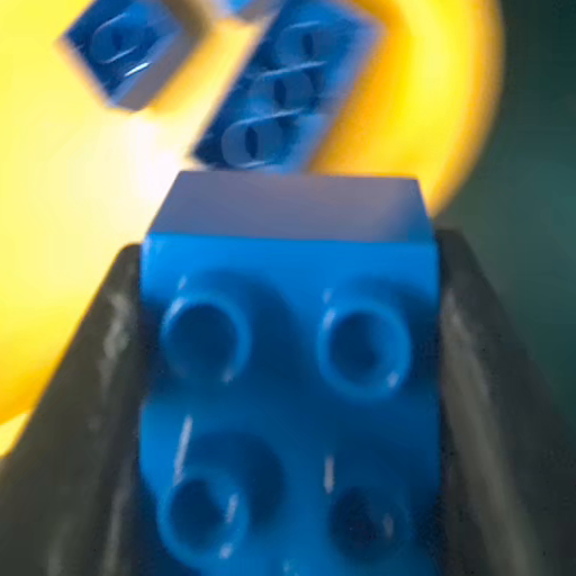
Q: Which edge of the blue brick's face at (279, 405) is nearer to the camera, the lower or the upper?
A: Upper.
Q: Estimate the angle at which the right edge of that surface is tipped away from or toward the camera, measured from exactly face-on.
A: 0 deg.
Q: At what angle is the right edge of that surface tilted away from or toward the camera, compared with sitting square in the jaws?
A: 1 deg toward.
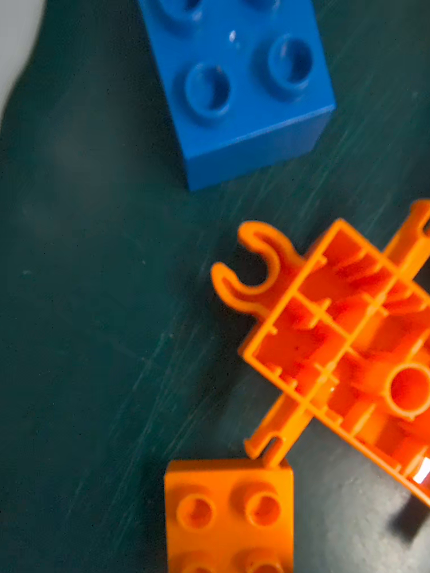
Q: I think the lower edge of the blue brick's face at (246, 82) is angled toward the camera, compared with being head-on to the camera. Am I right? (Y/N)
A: Y
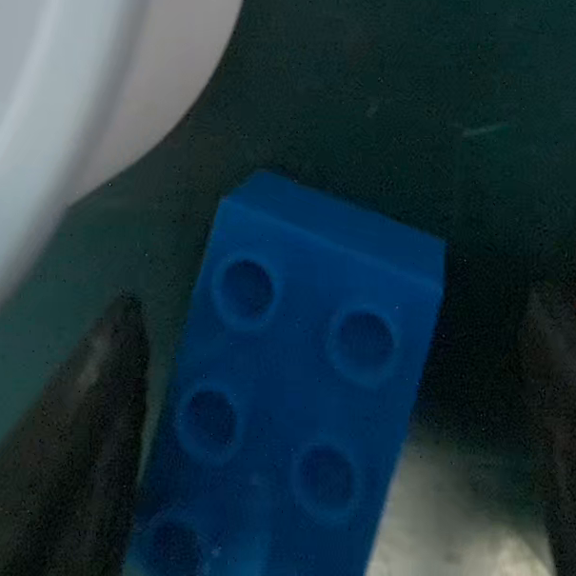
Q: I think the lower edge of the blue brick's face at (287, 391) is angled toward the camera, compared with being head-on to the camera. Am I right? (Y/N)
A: N
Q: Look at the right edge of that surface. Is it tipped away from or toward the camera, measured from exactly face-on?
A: Toward.
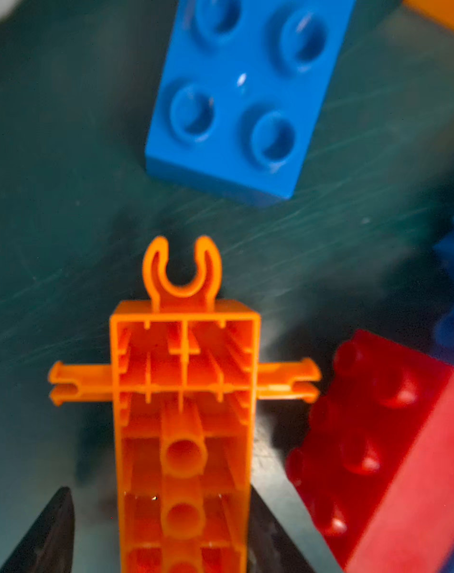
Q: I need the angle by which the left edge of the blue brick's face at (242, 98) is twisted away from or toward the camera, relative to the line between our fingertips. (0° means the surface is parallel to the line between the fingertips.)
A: 8 deg away.
